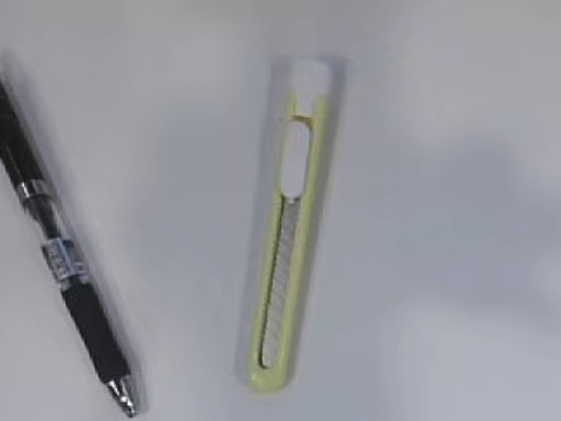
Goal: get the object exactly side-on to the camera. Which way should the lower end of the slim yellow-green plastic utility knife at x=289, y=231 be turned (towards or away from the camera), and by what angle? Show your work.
Ends: lower x=269, y=392; upper x=309, y=59
Axis, upper to lower (right, down, forward): [-0.14, 0.99, -0.06]
Result: Turn it 2 degrees away from the camera

